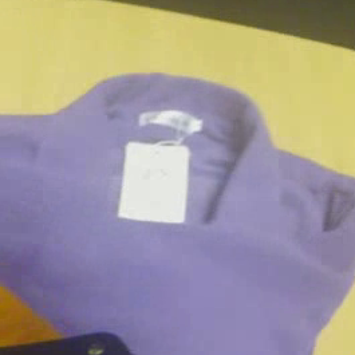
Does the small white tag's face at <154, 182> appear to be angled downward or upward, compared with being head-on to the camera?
up
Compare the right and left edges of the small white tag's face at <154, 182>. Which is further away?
right
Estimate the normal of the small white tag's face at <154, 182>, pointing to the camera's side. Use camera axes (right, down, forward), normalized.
x=0.33, y=-0.49, z=-0.81
